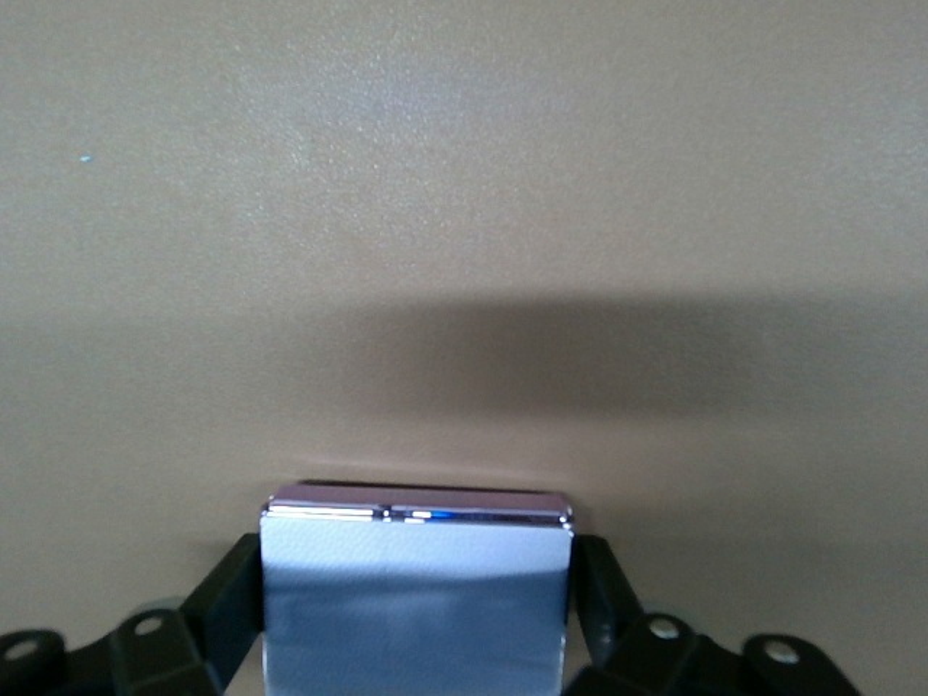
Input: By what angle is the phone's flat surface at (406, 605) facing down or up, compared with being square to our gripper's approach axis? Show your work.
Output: Normal (right, down, forward): x=-0.01, y=0.12, z=-0.99
Fingers: x=0.00, y=-0.11, z=0.99
Result: Down by 1 degree.
